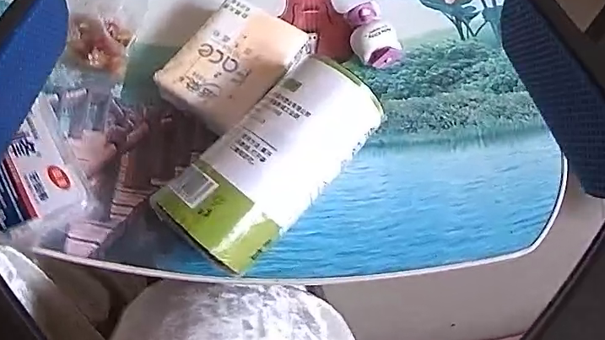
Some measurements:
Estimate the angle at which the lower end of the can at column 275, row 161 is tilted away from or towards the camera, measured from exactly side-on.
Towards the camera by 11°

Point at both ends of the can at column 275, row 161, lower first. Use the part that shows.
column 190, row 242 and column 355, row 75

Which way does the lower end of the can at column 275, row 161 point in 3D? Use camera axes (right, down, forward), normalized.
x=-0.64, y=0.74, z=-0.20

